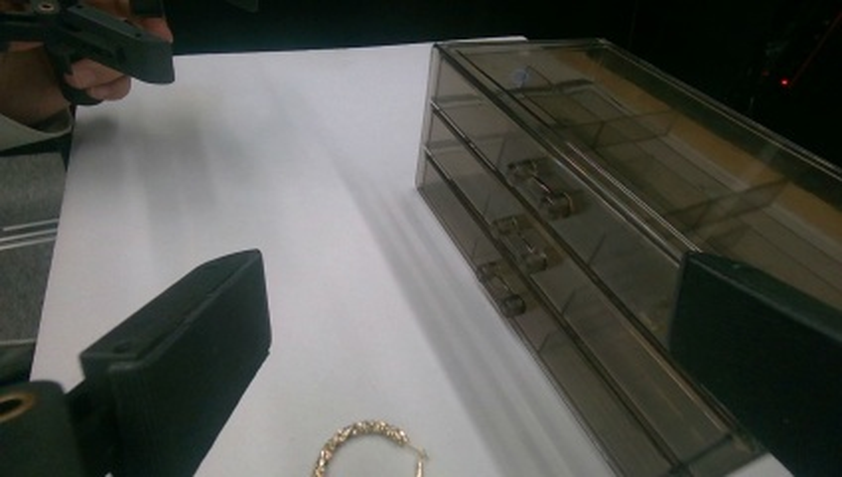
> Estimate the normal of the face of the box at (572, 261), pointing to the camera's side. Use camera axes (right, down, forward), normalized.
x=-0.90, y=0.20, z=-0.39
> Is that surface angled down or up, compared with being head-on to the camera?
down
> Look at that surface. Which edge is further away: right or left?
left
